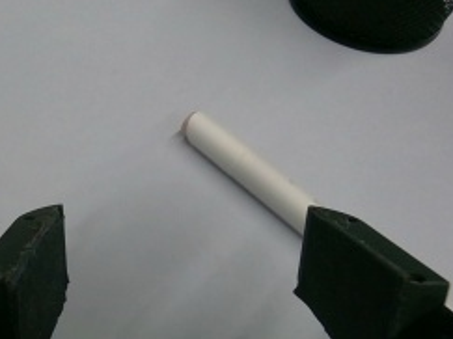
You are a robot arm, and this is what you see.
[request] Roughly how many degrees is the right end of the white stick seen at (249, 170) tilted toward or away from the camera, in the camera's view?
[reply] Toward the camera by 14°.
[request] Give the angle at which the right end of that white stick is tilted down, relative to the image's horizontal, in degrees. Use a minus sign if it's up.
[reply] 39
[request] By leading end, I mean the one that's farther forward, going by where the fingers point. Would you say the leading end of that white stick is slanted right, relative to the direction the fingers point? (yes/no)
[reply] No.
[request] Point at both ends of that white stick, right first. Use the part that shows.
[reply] (315, 222) and (186, 120)
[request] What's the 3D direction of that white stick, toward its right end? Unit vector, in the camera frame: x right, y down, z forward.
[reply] (0.74, 0.61, -0.28)
